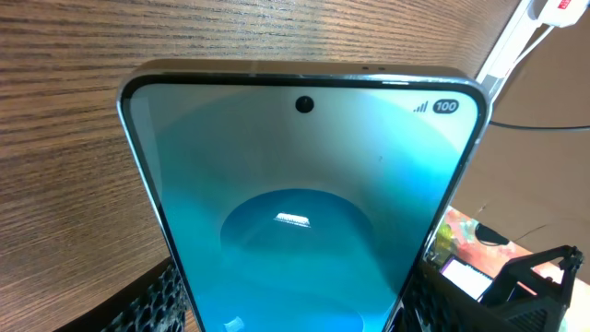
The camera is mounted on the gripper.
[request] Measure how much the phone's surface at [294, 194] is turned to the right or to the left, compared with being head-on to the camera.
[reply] 1 degree to the left.
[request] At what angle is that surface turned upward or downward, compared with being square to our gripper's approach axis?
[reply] 8 degrees downward.
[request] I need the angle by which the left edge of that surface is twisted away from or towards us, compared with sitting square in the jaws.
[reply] 1 degree away from us.
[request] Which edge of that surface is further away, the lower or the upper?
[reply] The lower edge.
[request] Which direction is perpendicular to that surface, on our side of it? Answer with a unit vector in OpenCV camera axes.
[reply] x=-0.02, y=0.56, z=-0.83
